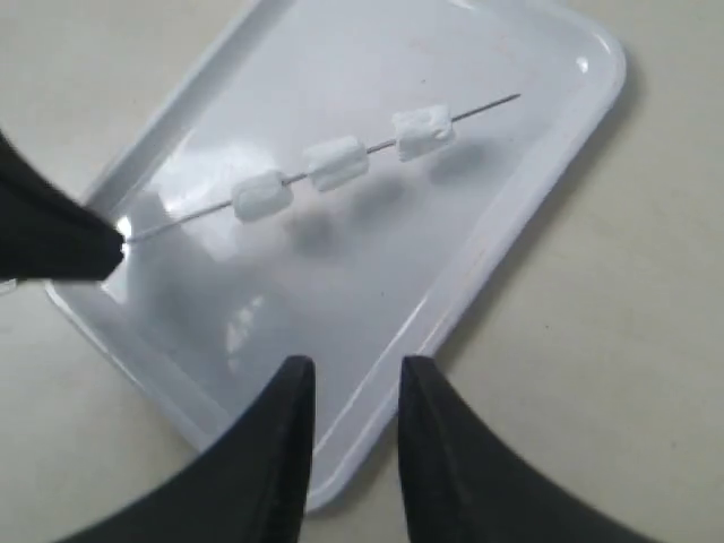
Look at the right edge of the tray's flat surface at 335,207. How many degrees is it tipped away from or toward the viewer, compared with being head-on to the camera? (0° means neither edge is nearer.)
toward by 17°

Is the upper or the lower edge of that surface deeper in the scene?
upper

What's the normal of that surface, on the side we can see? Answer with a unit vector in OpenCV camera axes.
x=-0.22, y=-0.28, z=-0.94

